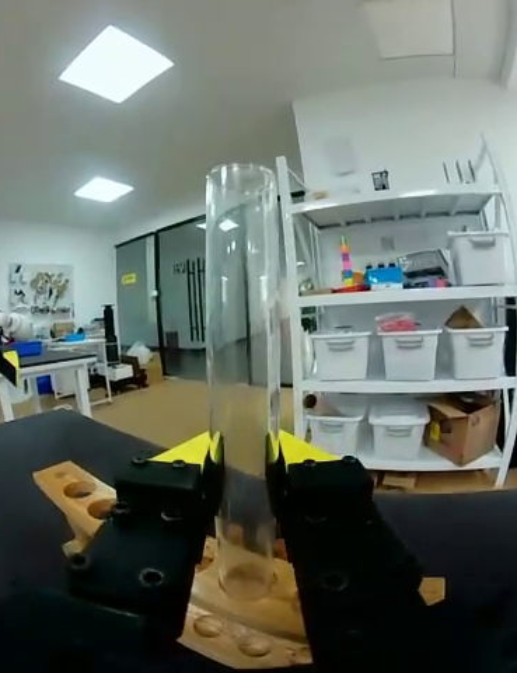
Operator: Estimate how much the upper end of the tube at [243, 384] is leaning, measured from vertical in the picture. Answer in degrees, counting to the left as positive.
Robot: 2
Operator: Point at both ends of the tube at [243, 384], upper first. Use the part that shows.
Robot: [239, 164] and [251, 599]
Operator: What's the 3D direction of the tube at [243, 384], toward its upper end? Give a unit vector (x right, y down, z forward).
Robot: [-0.03, -1.00, 0.08]
